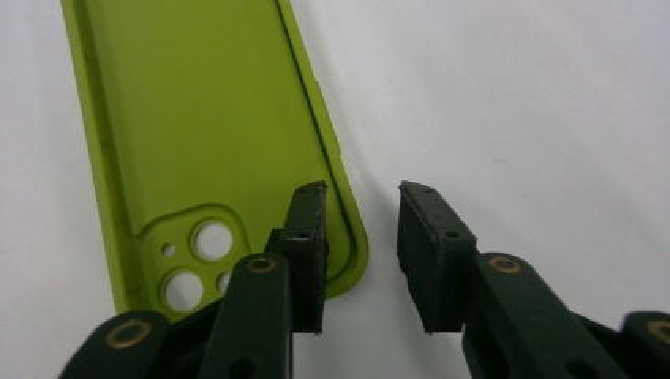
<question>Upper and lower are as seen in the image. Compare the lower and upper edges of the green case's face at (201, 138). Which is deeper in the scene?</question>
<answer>upper</answer>
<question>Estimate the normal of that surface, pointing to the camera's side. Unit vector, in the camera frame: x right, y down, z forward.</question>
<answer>(0.05, -0.18, -0.98)</answer>
